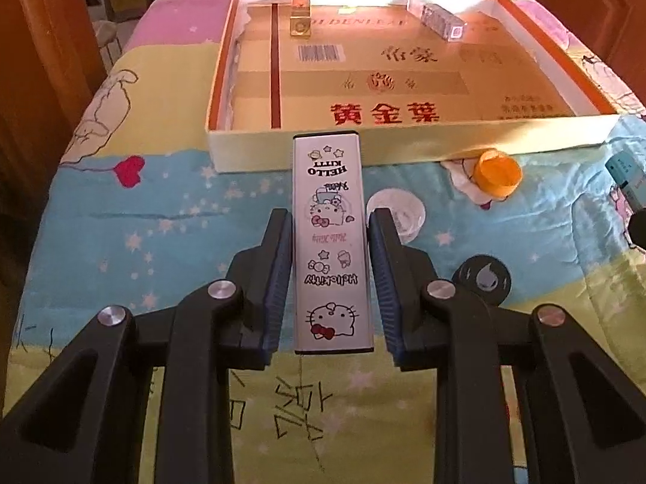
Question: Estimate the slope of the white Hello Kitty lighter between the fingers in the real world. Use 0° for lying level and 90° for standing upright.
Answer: 12 degrees

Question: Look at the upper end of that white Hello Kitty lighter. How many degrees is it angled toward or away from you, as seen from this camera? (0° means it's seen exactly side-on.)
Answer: 18 degrees away

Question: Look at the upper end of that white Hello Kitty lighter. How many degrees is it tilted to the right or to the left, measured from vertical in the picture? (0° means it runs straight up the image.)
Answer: 1 degree left

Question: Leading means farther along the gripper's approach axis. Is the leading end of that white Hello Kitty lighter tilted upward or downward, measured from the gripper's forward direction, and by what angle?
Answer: 40 degrees up

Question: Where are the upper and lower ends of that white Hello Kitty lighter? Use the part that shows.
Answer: (x=327, y=132) and (x=332, y=355)

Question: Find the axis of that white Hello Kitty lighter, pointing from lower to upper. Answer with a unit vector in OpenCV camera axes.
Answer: x=-0.01, y=-0.96, z=0.29

